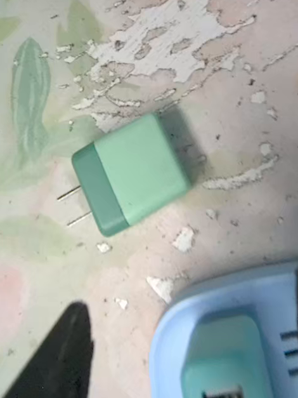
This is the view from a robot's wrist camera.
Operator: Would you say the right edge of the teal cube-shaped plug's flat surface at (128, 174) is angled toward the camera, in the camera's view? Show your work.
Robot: Normal (right, down, forward): (-0.18, 0.03, -0.98)
Result: Yes
